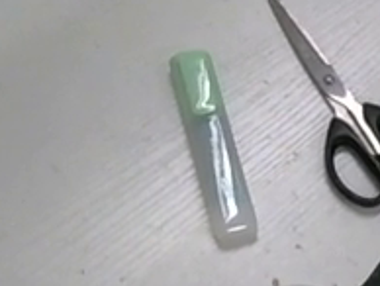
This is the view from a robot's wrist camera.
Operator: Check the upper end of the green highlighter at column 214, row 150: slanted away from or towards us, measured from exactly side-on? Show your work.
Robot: Ends: upper column 186, row 52; lower column 241, row 245
Axis, lower to upper (right, down, forward): [-0.24, -0.91, 0.33]
Result: Away from us.
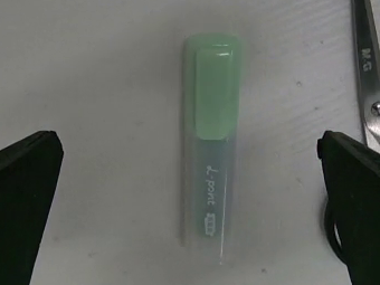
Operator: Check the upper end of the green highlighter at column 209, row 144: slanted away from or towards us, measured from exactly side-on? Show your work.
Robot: Ends: upper column 214, row 34; lower column 204, row 261
Axis, lower to upper (right, down, forward): [0.02, -0.85, -0.53]
Result: Towards us.
